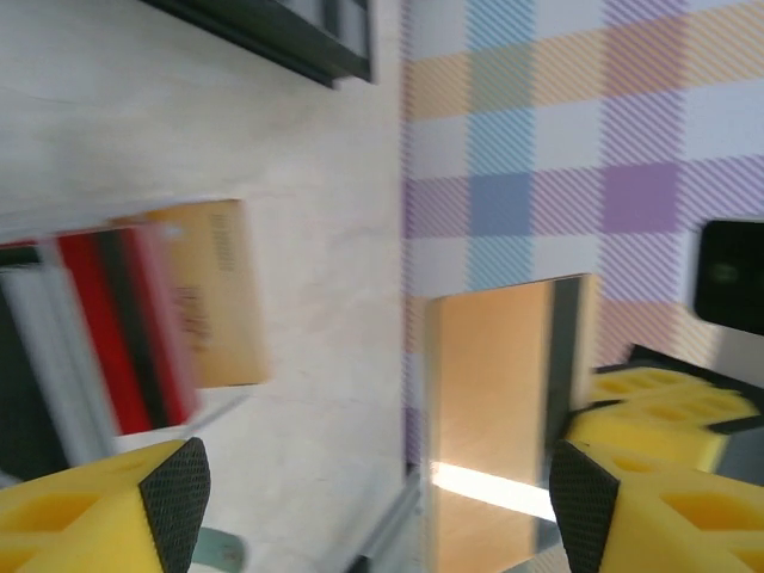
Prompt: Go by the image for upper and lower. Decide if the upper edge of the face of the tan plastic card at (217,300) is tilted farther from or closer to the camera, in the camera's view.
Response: closer

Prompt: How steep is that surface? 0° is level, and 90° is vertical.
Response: 65 deg

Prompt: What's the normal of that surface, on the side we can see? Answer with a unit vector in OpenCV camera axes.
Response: x=0.06, y=0.27, z=-0.96

